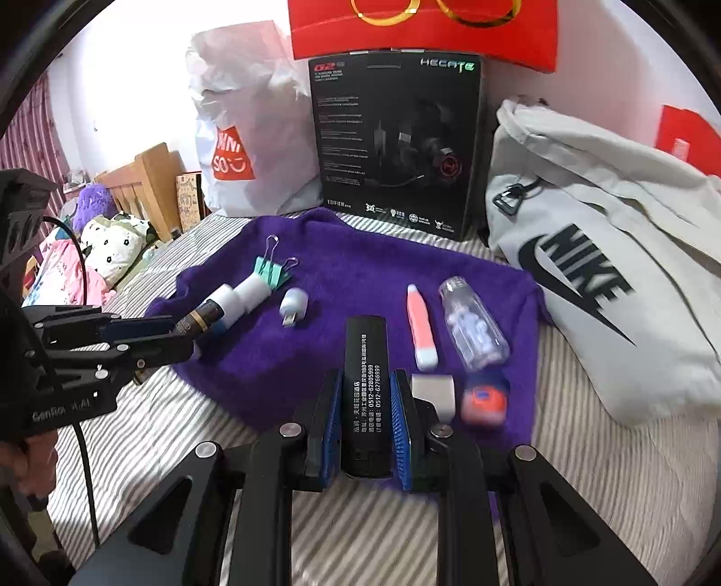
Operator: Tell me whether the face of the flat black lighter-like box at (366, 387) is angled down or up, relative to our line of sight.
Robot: up
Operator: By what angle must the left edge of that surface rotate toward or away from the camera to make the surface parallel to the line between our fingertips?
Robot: turn it 1° toward the camera
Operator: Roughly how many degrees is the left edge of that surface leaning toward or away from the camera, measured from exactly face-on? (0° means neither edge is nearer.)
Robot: 1° away
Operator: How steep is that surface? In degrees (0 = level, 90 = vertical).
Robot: 5°
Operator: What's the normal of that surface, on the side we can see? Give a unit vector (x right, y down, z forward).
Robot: (-0.03, -0.66, -0.75)
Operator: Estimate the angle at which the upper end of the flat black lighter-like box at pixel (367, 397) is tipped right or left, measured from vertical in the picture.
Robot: 1° left
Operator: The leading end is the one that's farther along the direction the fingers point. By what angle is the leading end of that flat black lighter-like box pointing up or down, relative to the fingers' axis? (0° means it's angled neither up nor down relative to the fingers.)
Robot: 37° up
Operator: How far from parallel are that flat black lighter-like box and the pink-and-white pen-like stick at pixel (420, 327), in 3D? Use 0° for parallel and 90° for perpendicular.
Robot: 6°
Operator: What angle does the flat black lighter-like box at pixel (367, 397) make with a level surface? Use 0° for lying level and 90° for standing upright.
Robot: 6°
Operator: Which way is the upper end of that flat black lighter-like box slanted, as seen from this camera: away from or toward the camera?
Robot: away
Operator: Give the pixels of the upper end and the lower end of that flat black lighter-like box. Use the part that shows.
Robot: (365, 315) and (368, 478)
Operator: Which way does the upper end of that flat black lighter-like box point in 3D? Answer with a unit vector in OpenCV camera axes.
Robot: (0.00, -0.76, 0.65)
